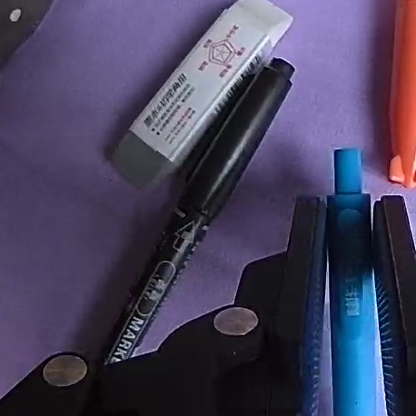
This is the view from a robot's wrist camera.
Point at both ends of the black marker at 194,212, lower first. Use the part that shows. 112,366 and 281,58
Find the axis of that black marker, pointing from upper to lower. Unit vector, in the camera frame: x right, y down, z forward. x=-0.49, y=0.87, z=0.04
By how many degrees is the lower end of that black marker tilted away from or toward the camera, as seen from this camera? Away by 4°
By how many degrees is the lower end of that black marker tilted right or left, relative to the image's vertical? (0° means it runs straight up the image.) Left by 29°
